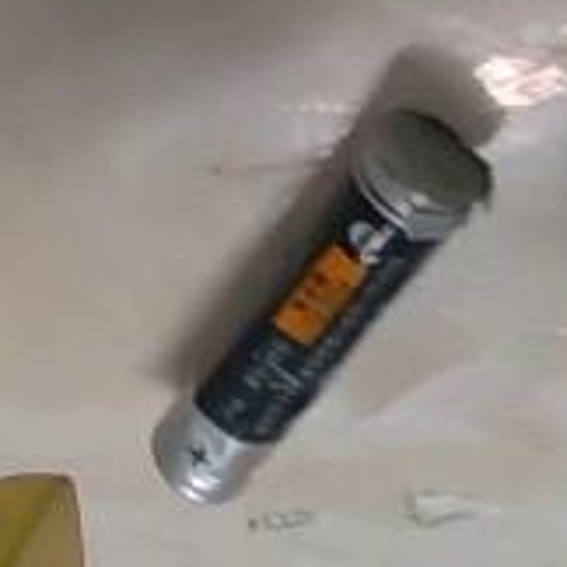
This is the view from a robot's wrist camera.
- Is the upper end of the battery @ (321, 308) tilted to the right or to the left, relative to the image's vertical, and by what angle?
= 39 degrees right.
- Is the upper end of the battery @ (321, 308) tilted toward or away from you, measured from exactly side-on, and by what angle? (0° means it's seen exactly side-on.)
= 41 degrees toward.
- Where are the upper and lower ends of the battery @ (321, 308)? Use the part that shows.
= (459, 137) and (175, 488)
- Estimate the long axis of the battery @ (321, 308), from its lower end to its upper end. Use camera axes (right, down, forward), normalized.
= [0.47, -0.61, -0.64]
